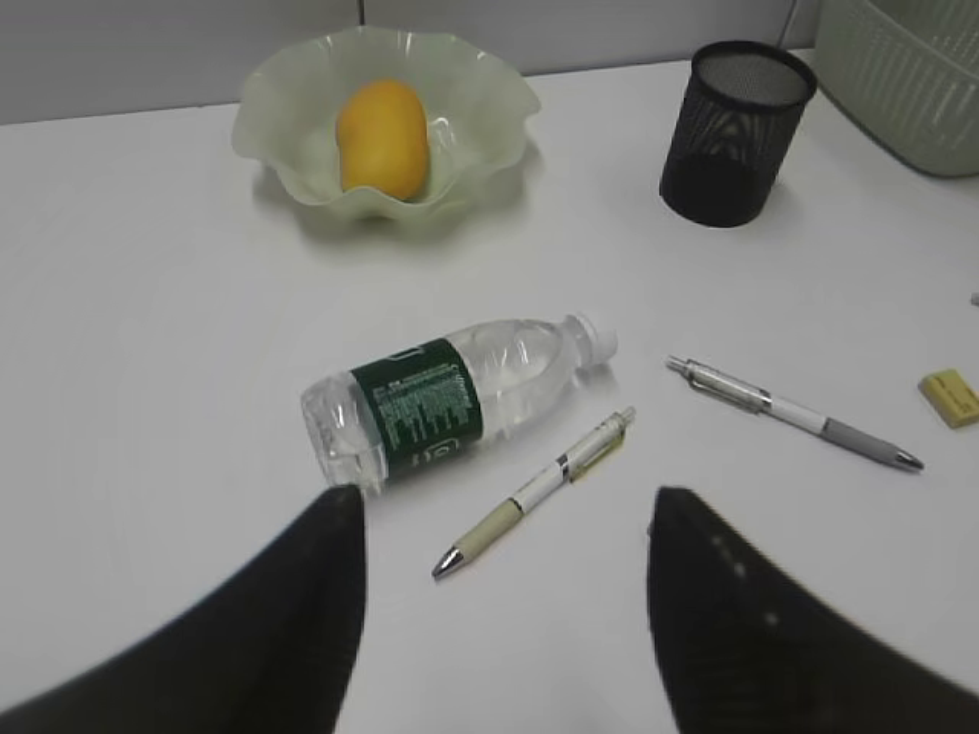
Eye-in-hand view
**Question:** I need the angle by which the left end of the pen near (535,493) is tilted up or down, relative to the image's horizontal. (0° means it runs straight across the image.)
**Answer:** 39 degrees down

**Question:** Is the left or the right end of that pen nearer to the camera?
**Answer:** left

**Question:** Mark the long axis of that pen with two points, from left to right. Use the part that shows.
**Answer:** (432,577) and (636,411)

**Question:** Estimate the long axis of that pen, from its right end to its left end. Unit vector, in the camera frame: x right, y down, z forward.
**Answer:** [-0.74, 0.49, -0.46]

